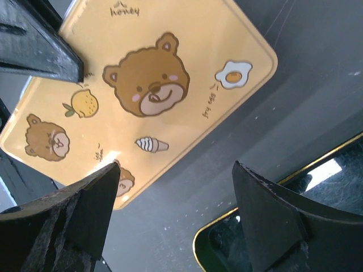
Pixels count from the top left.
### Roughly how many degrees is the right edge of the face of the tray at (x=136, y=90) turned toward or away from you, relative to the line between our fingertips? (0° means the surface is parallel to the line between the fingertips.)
toward by 2 deg

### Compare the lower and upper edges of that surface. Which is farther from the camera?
lower

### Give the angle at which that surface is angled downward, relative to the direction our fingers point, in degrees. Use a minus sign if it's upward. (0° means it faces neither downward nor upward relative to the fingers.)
-21

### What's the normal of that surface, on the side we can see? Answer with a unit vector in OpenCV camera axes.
(-0.02, 0.47, -0.88)

